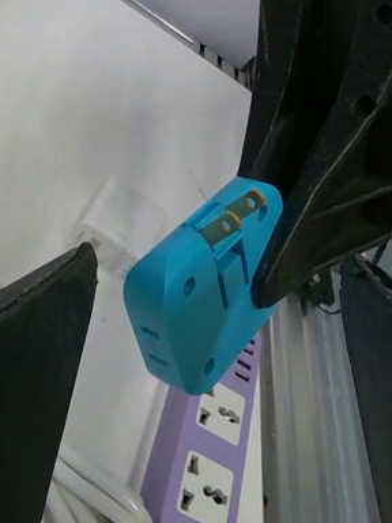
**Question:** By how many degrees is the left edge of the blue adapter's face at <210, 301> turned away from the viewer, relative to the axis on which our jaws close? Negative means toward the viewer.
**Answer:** -55

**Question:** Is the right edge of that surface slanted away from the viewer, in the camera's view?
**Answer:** Yes

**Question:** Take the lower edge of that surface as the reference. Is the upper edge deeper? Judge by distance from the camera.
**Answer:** No

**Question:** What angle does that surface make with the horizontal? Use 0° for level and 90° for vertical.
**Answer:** 44°

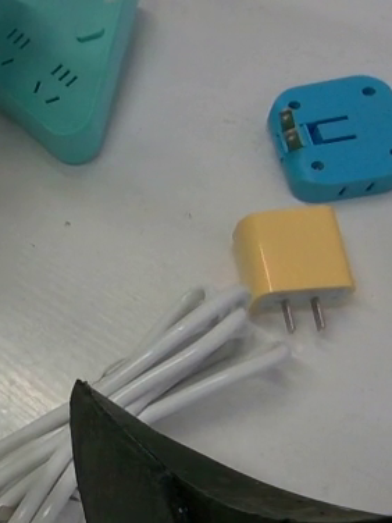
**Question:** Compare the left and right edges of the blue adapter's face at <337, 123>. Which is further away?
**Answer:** The right edge

